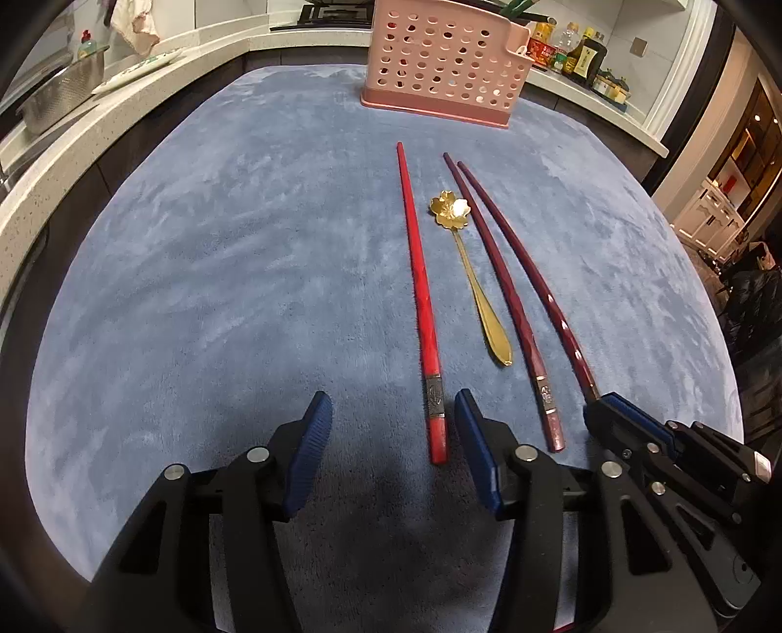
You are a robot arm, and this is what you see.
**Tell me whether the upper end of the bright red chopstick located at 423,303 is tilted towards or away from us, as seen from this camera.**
Away from us

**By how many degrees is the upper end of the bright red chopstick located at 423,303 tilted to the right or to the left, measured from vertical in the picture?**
To the left by 7 deg

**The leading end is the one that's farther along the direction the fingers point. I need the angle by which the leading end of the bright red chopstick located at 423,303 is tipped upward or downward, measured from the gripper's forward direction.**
Upward by 45 deg

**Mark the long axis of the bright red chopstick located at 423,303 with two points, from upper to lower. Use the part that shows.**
398,142 and 440,465

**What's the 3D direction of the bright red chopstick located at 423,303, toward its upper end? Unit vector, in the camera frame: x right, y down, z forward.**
x=-0.06, y=-0.87, z=0.49

